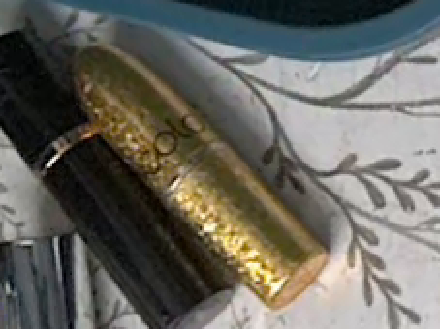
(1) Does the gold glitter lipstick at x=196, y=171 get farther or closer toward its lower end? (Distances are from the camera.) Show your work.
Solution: Ends: lower x=311, y=290; upper x=74, y=44
Axis, upper to lower (right, down, forward): [0.66, 0.67, -0.34]
Result: Closer
